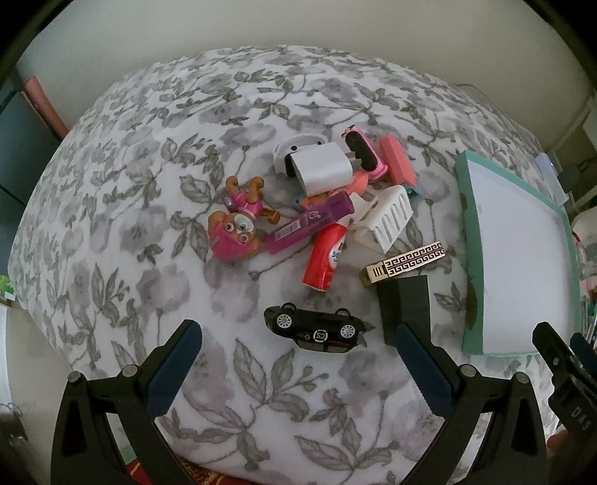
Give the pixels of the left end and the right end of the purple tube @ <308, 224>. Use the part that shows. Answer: <265, 250> and <351, 199>
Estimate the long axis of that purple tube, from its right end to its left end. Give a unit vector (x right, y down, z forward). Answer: (-0.75, 0.42, 0.50)
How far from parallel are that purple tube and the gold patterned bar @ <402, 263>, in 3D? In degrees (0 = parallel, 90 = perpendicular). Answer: 37 deg
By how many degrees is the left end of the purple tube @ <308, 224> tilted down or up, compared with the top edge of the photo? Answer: Down by 31 deg
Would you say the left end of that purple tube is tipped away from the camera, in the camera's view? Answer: Yes
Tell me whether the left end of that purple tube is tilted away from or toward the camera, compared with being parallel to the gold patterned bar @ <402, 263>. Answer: Away from the camera
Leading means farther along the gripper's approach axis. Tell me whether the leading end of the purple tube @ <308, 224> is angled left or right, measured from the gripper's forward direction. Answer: Left
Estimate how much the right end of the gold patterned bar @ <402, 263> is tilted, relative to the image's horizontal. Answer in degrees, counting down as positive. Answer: -21
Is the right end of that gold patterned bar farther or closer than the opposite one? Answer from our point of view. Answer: Farther
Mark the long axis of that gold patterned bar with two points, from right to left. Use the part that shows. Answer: <443, 247> and <361, 278>
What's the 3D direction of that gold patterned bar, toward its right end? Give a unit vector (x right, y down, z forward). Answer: (0.95, -0.29, 0.09)
